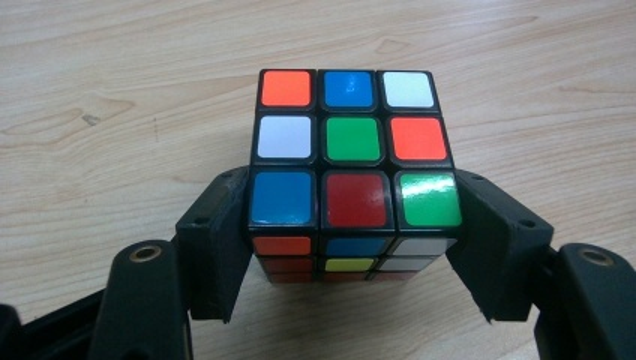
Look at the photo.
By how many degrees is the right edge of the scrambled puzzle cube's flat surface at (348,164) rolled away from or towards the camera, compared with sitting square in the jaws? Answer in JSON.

{"direction": "away", "degrees": 3}

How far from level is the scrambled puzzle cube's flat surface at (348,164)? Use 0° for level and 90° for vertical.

2°

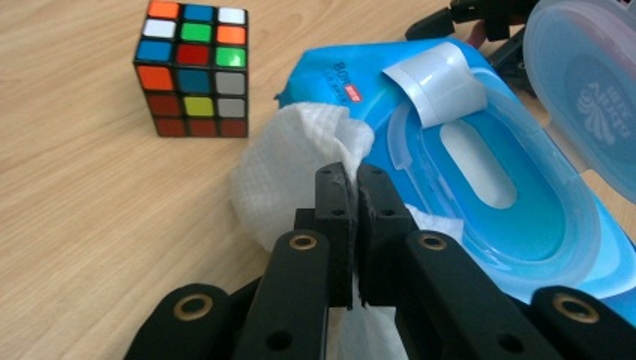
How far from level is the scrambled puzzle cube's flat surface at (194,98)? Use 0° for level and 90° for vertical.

88°

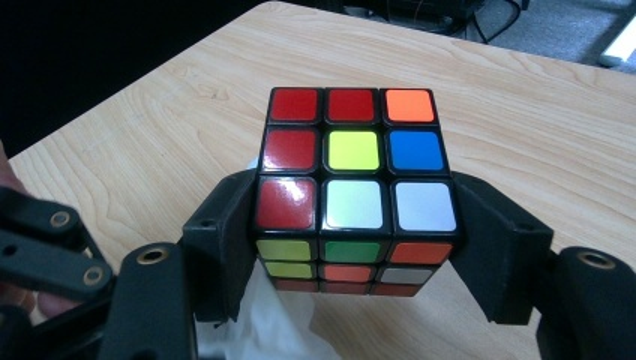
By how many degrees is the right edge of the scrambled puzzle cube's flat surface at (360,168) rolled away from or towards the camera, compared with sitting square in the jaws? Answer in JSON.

{"direction": "towards", "degrees": 4}

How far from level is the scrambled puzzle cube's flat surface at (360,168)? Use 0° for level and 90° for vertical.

12°

